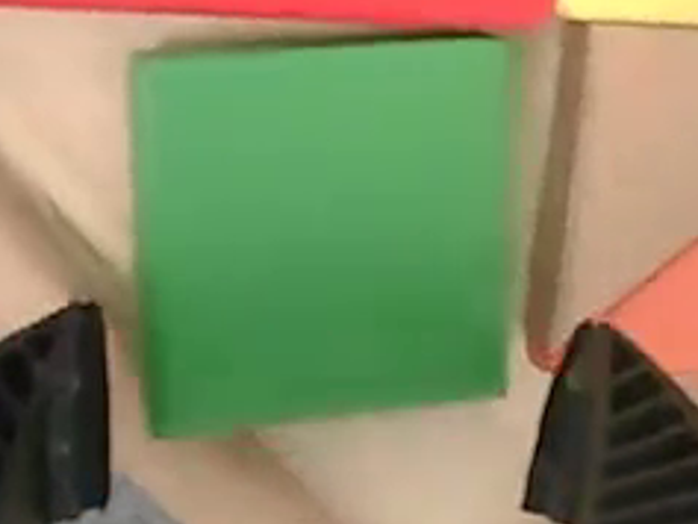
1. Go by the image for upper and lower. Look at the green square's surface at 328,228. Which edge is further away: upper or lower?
Lower.
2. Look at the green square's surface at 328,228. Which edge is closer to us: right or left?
Left.
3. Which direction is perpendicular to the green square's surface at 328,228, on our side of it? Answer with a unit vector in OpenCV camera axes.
(0.20, 0.34, -0.92)
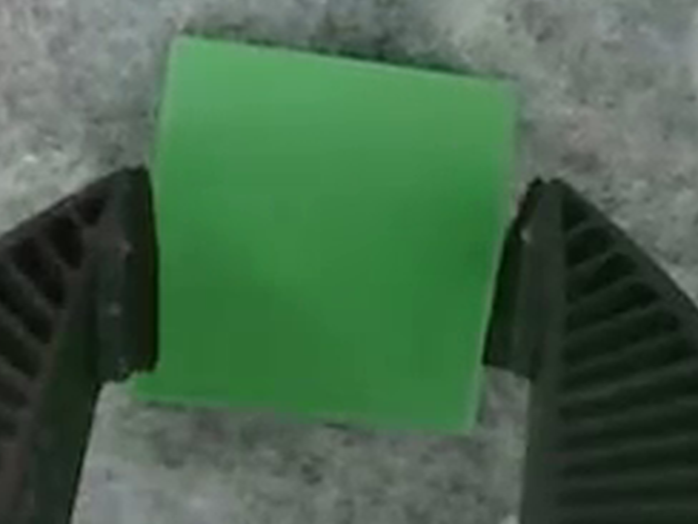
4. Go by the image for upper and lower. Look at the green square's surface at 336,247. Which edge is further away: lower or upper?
Lower.
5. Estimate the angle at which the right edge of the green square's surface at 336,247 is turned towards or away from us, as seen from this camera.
Away by 8°.
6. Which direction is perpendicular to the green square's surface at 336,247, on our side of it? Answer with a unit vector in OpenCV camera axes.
(0.14, 0.21, -0.97)
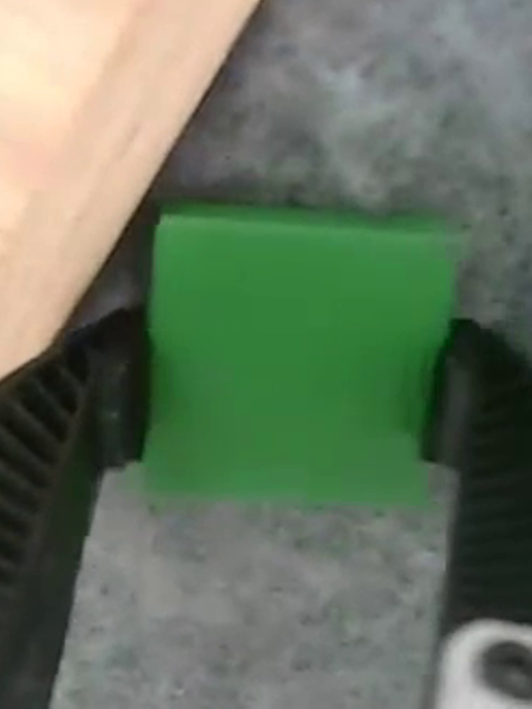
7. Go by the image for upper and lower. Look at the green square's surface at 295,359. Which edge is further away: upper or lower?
Lower.
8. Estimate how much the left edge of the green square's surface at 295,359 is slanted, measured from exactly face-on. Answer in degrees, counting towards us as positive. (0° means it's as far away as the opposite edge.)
5
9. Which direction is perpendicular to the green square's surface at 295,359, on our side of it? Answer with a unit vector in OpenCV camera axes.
(0.04, 0.45, -0.89)
